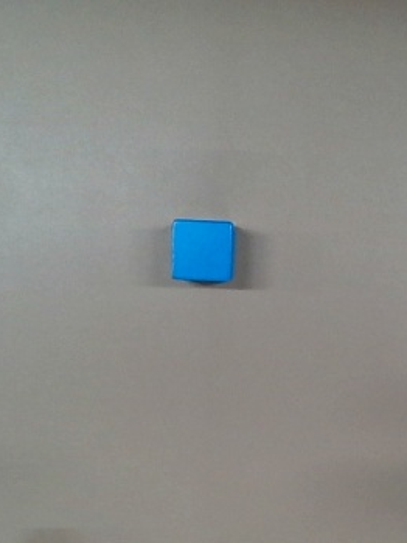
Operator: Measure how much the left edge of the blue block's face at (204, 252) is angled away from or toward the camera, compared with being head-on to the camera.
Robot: away from the camera by 4 degrees
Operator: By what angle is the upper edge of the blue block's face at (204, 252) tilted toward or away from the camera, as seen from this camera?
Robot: 0 degrees
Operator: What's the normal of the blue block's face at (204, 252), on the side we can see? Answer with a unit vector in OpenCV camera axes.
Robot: x=-0.08, y=0.04, z=-1.00
